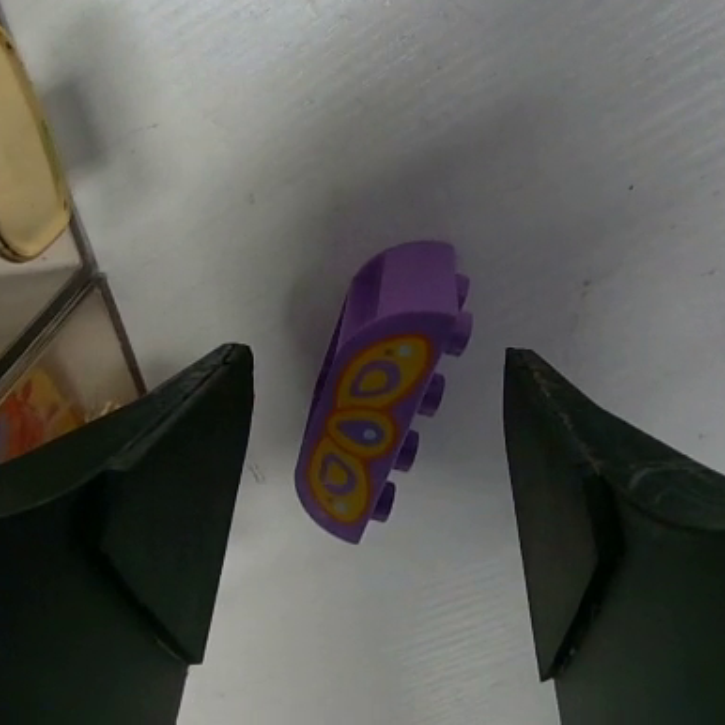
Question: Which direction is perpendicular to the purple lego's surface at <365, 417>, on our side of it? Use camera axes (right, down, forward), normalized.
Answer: (-0.10, 0.55, -0.83)

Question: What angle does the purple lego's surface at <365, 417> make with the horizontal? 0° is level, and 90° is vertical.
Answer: 1 deg

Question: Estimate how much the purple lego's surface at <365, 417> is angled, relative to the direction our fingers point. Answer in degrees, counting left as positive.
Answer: 3

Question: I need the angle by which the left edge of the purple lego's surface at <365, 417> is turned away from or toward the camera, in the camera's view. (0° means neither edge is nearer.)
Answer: 7 deg away from the camera

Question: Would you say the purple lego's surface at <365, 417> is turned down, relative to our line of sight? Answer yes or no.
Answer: yes

